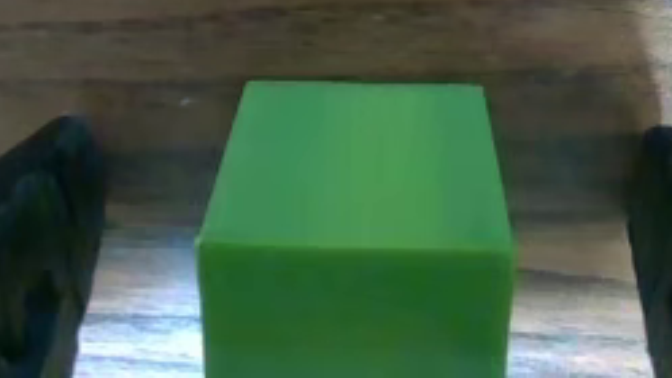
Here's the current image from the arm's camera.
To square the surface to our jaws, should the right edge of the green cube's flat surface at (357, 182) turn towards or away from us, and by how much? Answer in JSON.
{"turn": "towards", "degrees": 1}

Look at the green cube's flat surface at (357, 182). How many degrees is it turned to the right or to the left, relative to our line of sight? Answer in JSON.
{"direction": "right", "degrees": 3}

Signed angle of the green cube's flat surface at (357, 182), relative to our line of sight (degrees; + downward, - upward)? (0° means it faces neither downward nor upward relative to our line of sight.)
-52

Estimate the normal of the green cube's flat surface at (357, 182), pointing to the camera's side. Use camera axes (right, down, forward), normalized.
[0.02, -0.79, -0.62]

